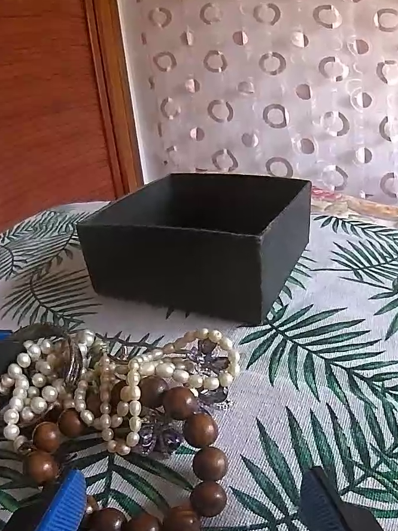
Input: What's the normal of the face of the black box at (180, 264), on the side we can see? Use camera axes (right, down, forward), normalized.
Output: [-0.44, 0.46, -0.77]
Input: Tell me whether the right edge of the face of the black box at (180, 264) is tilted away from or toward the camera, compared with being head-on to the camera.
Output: toward the camera
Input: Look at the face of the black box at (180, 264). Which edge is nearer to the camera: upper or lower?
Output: the upper edge
